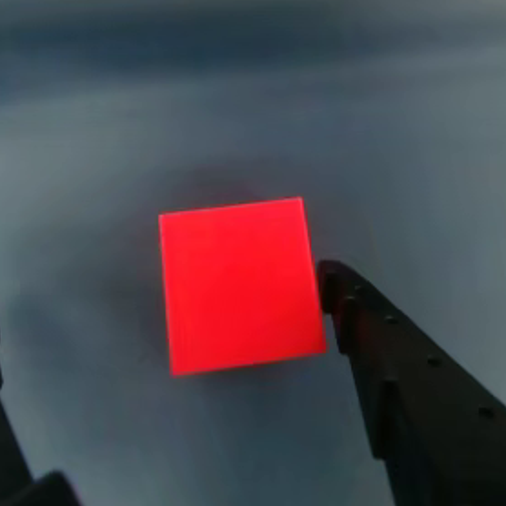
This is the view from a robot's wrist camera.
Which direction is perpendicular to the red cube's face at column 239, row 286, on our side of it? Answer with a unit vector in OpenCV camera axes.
x=0.08, y=-0.01, z=-1.00
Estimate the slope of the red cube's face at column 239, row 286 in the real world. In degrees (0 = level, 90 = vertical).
1 deg
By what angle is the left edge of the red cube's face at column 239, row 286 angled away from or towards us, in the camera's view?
towards us by 3 deg
